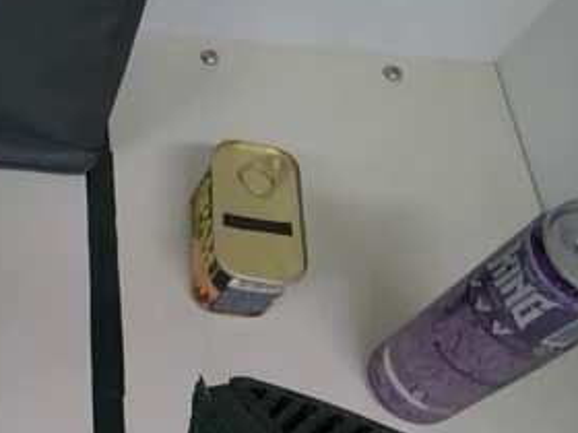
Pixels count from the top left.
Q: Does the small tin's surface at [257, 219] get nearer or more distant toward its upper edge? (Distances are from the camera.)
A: More distant.
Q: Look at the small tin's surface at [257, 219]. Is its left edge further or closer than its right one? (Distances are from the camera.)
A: Closer.
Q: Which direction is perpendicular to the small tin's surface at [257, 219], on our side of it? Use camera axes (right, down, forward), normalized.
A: x=0.34, y=-0.56, z=-0.75
